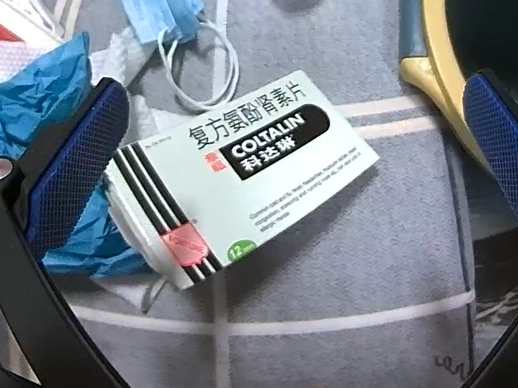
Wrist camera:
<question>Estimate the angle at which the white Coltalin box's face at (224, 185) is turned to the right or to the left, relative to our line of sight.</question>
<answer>10 degrees right.</answer>
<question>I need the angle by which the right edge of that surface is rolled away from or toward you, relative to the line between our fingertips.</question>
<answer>17 degrees away.</answer>
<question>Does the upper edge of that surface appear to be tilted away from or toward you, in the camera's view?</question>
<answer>Away.</answer>
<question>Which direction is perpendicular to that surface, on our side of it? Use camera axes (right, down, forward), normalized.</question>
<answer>x=0.22, y=-0.38, z=-0.90</answer>
